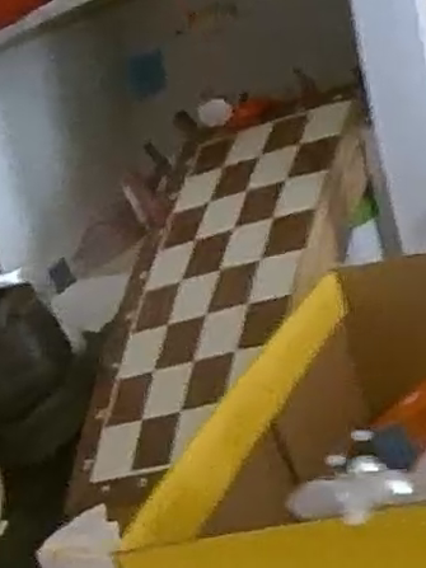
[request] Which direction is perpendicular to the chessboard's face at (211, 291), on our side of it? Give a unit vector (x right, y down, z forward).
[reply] (-0.54, -0.60, -0.59)
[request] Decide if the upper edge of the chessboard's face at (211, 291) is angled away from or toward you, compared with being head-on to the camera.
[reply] away
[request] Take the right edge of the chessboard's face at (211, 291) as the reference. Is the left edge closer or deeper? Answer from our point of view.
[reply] deeper
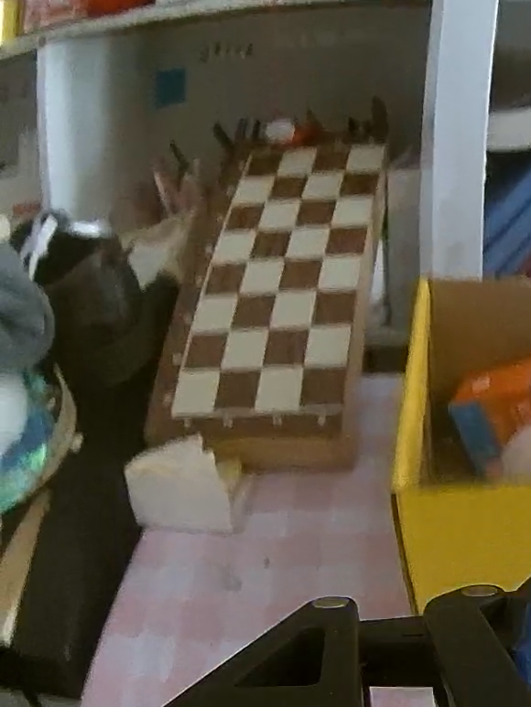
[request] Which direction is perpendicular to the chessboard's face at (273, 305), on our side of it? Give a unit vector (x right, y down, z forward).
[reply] (-0.28, -0.57, -0.77)
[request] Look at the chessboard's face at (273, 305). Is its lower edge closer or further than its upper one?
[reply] closer
